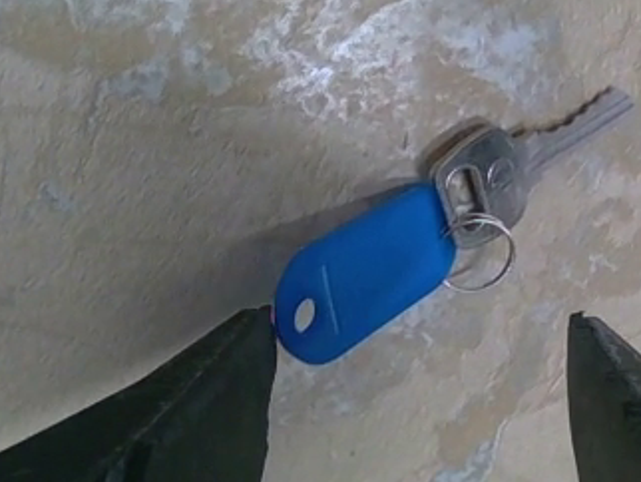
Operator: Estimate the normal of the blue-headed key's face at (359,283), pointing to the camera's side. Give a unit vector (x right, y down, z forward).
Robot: (0.57, 0.15, -0.81)
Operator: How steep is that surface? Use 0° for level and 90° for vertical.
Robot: 17°
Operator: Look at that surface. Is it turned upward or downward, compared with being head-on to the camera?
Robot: downward
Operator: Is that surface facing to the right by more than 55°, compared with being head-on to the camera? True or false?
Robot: false
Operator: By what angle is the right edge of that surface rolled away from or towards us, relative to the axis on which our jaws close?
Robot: away from us by 44°
